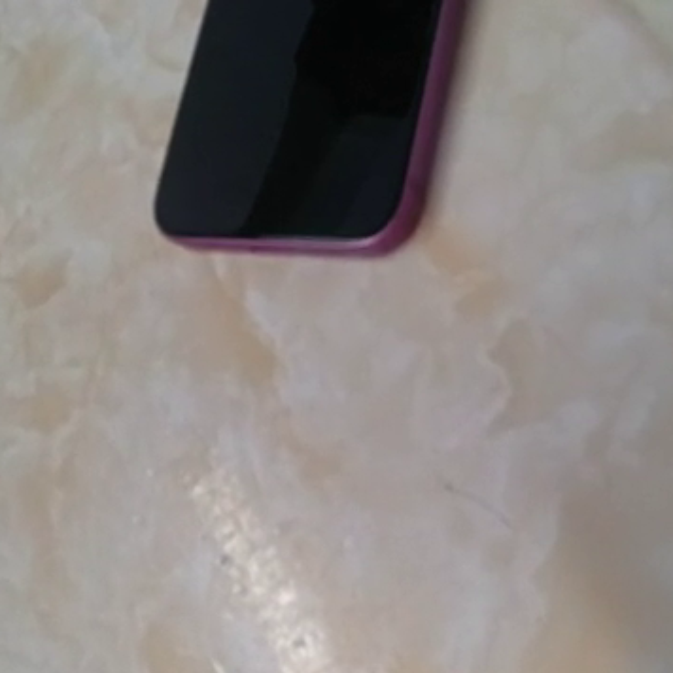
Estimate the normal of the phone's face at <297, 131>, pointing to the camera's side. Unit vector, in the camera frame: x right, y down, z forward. (-0.46, -0.27, -0.84)
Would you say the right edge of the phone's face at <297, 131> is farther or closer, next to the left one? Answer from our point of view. closer
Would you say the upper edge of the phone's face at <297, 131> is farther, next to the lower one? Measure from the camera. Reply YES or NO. YES
